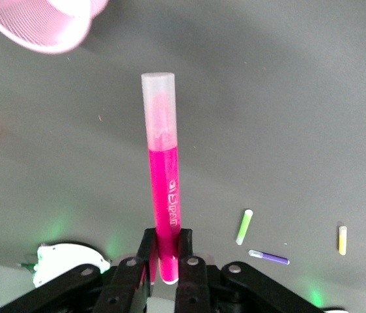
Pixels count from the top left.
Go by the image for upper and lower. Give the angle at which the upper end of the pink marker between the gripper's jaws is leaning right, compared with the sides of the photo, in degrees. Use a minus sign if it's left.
-3
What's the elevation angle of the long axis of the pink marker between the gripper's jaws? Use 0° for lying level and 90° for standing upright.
21 degrees.
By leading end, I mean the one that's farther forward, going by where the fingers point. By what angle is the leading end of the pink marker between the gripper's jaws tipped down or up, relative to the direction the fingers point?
73 degrees down.
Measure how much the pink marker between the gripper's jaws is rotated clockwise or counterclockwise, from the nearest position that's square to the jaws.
0 degrees.
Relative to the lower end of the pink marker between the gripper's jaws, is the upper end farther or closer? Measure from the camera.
Closer.
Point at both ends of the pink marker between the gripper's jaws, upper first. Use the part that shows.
column 158, row 72 and column 171, row 283
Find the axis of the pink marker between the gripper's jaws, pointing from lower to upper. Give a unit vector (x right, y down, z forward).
(-0.03, -0.93, -0.36)
